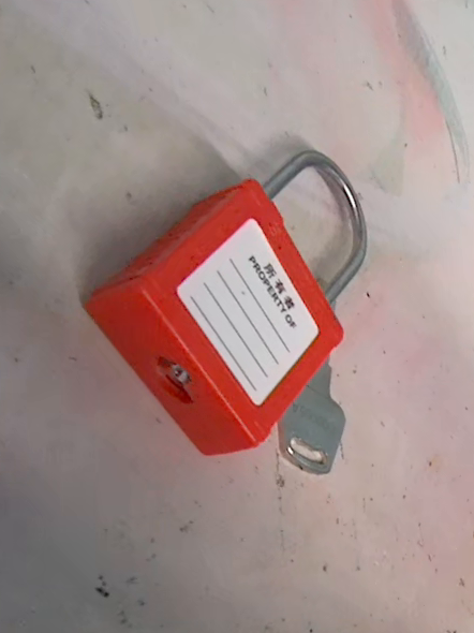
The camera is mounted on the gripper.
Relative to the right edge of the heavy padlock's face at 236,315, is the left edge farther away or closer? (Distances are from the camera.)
closer
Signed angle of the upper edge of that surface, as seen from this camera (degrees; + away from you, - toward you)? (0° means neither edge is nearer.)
17
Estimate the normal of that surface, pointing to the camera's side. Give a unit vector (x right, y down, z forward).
[0.62, -0.22, -0.75]
